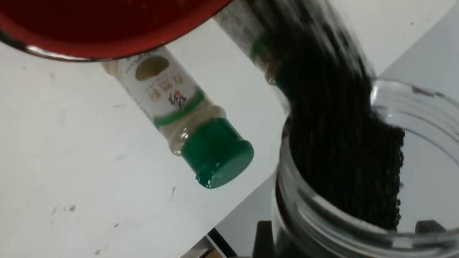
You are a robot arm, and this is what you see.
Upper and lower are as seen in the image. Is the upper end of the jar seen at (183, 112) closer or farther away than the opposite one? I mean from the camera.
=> farther away
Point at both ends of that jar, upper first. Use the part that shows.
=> (124, 45) and (237, 175)
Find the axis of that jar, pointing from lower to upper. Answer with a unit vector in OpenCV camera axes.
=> x=-0.62, y=-0.71, z=0.33
